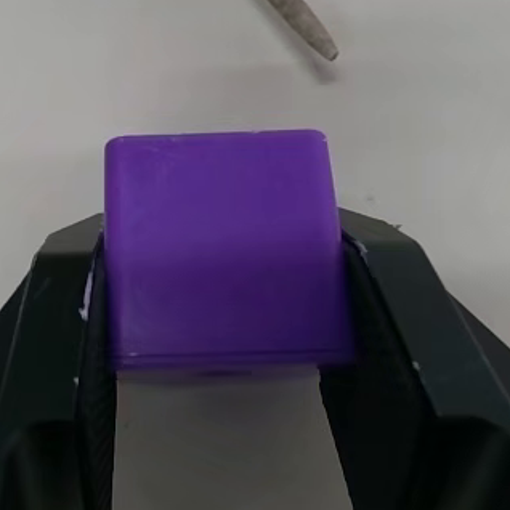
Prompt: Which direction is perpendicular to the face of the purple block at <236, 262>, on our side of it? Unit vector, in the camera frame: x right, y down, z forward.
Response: x=0.09, y=-0.23, z=-0.97

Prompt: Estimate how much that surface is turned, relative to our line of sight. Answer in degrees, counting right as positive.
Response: 4

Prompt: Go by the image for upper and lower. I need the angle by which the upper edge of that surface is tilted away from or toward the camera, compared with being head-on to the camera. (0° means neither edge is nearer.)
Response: away by 13 degrees

